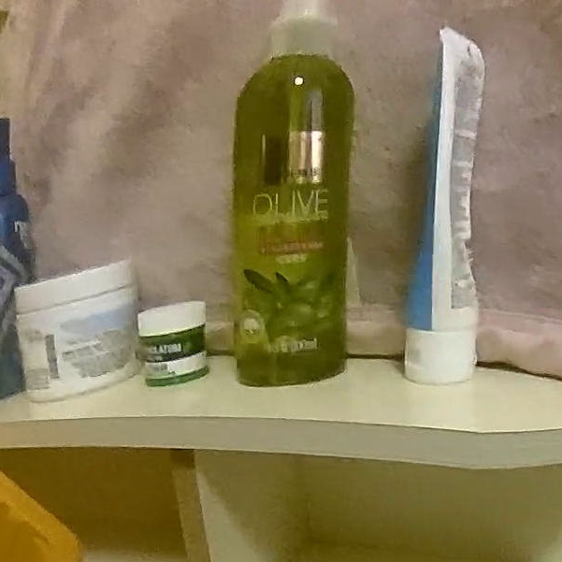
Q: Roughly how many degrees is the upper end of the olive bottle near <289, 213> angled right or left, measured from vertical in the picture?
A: right by 2 degrees
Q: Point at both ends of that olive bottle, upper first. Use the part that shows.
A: <302, 44> and <289, 385>
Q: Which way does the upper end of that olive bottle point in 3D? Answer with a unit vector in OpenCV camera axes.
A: (-0.04, -1.00, -0.02)
